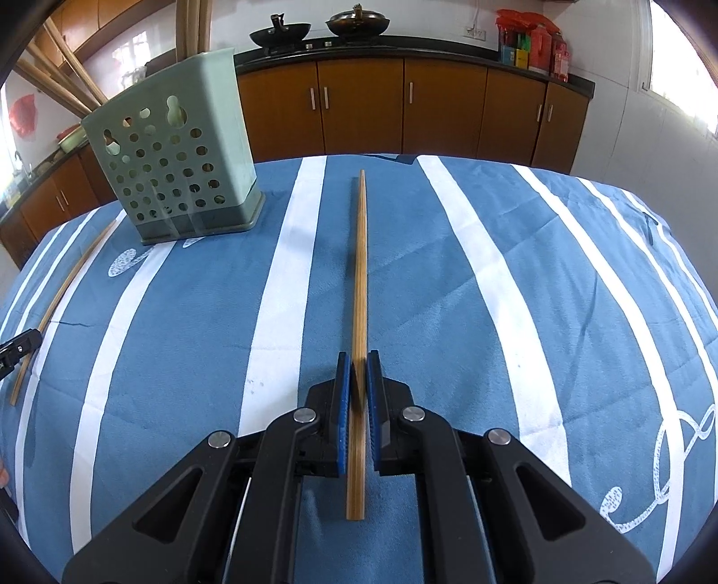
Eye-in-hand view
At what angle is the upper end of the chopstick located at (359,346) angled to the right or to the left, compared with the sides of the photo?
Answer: 1° right
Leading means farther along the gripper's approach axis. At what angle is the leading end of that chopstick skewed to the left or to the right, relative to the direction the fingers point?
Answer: 1° right
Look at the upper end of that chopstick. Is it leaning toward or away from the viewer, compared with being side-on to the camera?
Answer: away
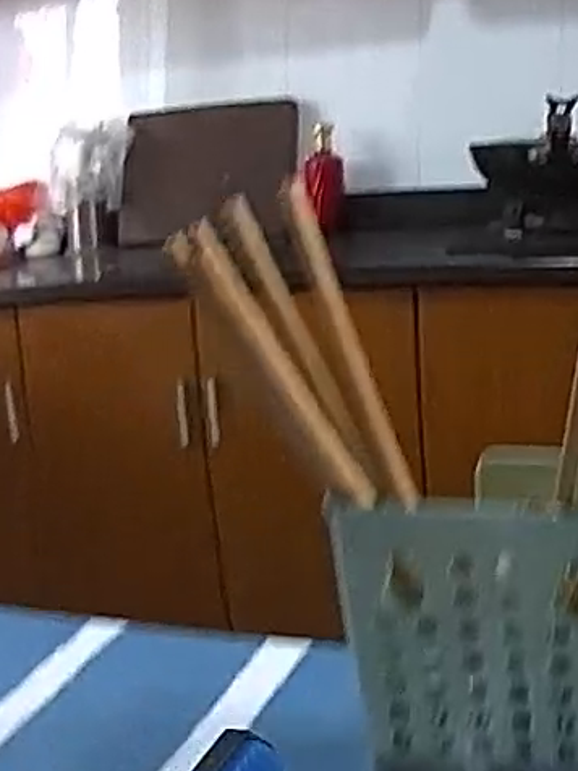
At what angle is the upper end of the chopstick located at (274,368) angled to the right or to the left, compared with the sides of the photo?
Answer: 31° left
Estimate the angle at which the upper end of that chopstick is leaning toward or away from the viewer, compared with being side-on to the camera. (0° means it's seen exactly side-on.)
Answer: 18° toward
